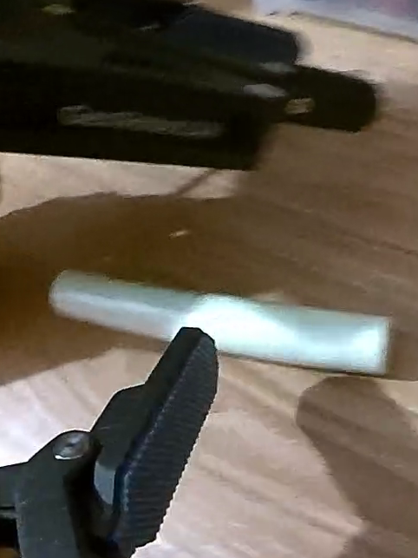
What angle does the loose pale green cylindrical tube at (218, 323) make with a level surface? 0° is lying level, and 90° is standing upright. 2 degrees
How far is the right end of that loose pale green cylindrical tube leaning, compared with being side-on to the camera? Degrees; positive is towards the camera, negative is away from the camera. 31
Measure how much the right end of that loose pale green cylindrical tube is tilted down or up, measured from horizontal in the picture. down by 10 degrees
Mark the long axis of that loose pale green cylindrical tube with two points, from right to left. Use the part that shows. (391, 349) and (49, 287)
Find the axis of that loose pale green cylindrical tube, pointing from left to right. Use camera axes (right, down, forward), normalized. x=0.86, y=0.12, z=-0.49
